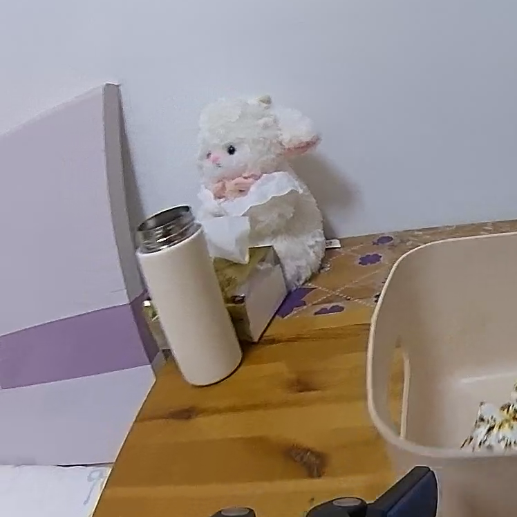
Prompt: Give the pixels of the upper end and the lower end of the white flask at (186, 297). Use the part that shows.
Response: (160, 211) and (218, 381)

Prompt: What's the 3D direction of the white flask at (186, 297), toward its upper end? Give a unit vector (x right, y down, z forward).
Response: [-0.26, -0.89, -0.37]

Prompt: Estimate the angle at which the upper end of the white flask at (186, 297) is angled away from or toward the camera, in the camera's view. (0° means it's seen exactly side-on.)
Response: 23° toward.

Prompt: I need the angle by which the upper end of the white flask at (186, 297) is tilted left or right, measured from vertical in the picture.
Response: 19° left.

